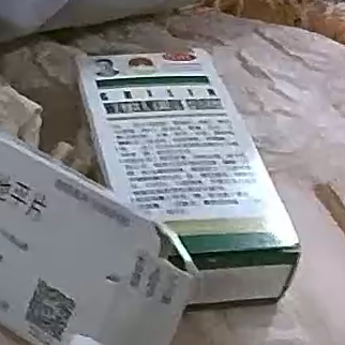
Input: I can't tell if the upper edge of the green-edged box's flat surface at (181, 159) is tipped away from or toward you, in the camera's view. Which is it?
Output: Away
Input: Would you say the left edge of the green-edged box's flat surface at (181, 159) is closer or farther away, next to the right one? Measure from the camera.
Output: Closer
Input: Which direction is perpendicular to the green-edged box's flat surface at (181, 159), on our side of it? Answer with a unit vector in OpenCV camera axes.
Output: x=0.13, y=-0.74, z=-0.66
